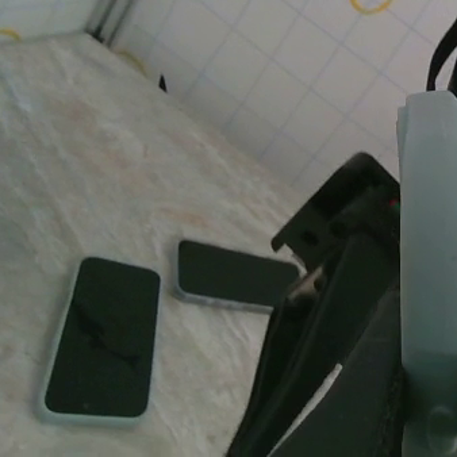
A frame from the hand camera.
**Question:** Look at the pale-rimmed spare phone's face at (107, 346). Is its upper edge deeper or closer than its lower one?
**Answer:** Deeper.

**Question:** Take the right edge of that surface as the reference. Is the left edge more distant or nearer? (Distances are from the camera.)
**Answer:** Nearer.

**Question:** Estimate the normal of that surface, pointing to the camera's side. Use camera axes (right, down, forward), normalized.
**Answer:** [0.44, -0.65, -0.62]

